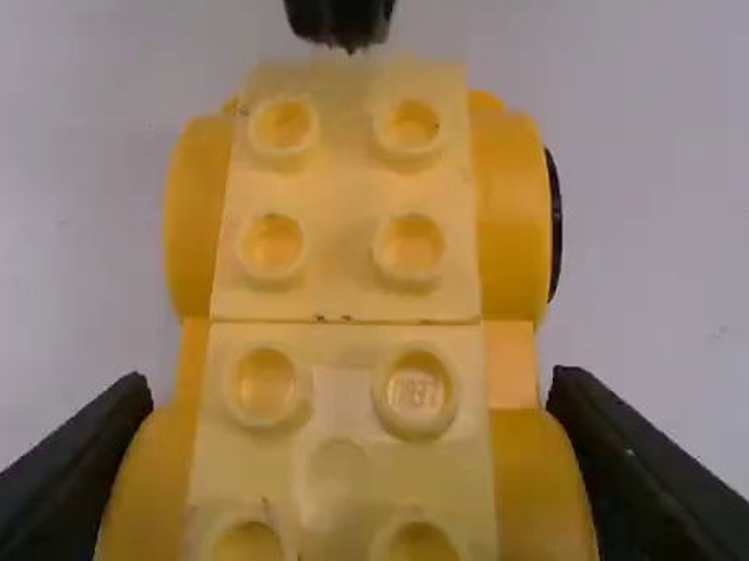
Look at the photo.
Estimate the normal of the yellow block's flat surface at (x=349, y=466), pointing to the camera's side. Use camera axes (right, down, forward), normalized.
[0.00, -0.30, -0.95]

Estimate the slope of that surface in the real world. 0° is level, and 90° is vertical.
2 degrees

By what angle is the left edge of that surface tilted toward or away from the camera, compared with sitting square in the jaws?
2 degrees away

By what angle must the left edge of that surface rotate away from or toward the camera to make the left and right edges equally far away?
turn it 2 degrees toward the camera

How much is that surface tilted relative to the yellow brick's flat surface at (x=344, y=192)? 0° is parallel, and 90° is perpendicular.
0 degrees

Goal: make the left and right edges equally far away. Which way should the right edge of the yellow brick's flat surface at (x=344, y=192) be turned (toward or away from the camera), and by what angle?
turn it 3 degrees away from the camera

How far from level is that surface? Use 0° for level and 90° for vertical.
2 degrees

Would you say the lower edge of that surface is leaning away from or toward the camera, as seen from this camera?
toward

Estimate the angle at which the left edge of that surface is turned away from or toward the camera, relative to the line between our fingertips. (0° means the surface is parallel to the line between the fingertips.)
2 degrees away

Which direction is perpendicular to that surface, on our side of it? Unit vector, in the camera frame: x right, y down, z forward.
[-0.01, -0.29, -0.96]

